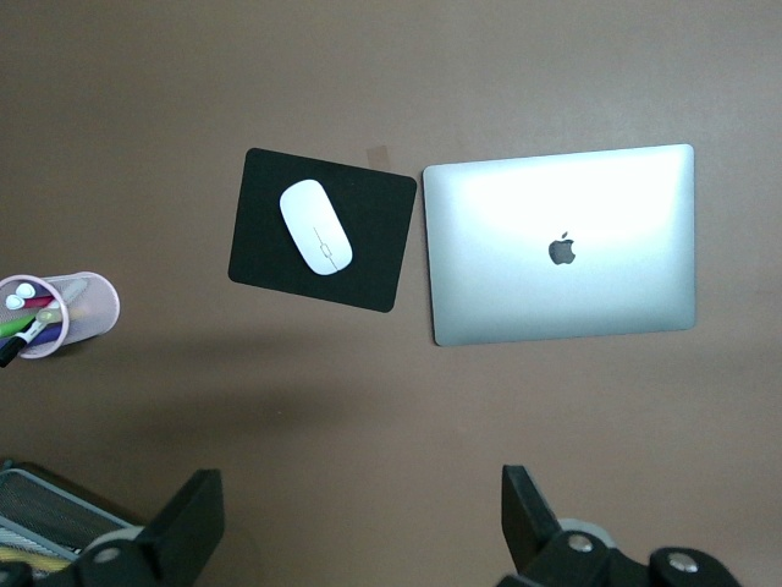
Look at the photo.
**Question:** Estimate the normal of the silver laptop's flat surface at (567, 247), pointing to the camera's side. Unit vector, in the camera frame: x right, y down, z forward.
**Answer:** [-0.07, 0.11, -0.99]

